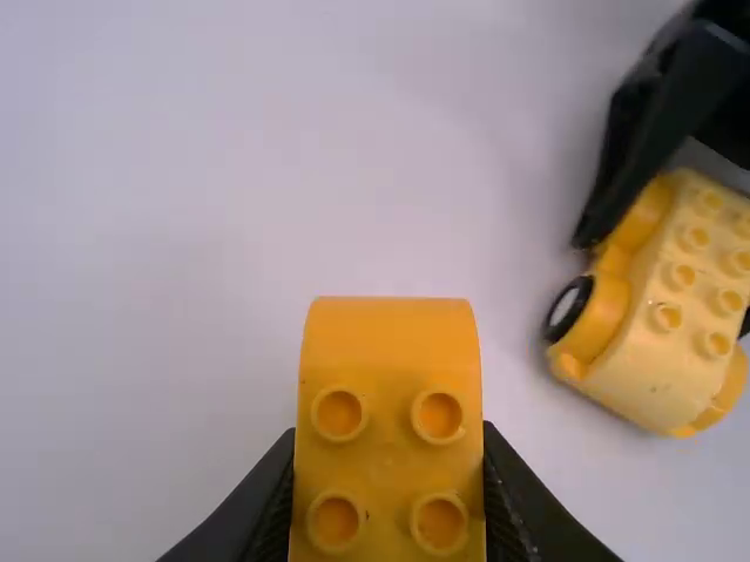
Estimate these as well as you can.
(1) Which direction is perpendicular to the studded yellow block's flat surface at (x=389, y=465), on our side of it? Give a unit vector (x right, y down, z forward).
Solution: [0.00, -0.29, -0.96]
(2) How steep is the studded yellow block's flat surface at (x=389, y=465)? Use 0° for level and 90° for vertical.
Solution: 5 degrees
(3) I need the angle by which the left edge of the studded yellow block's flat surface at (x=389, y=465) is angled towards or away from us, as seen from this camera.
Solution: Towards us by 2 degrees
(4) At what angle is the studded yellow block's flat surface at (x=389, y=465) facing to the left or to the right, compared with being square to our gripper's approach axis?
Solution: To the right by 2 degrees
